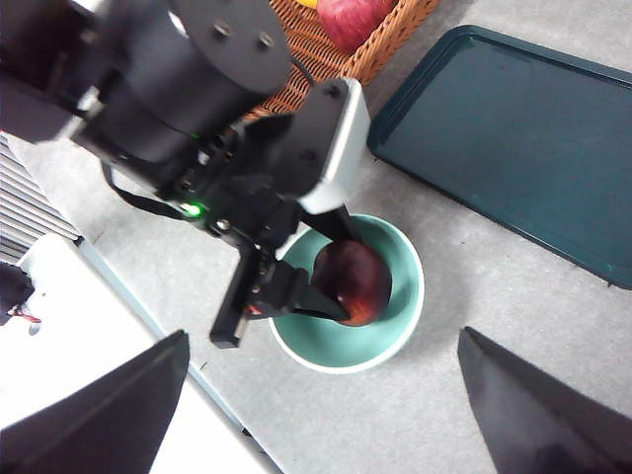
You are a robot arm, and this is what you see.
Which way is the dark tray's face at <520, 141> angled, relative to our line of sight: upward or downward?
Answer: Upward
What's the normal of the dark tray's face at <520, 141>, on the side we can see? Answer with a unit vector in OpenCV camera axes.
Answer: (-0.37, -0.39, -0.84)
